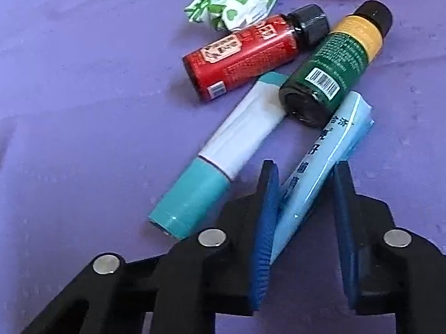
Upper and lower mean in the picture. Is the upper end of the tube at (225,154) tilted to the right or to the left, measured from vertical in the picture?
To the right.
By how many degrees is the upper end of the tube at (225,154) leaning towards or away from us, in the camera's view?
25° away from us.
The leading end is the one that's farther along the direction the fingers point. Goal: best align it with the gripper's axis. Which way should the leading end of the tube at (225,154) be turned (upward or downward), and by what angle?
Turn it 29° downward.
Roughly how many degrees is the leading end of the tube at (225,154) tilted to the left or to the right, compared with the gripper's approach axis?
29° to the right.
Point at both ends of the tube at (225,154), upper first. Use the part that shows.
(285,76) and (166,233)
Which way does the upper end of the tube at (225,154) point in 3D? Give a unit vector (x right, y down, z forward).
x=0.56, y=-0.75, z=0.37
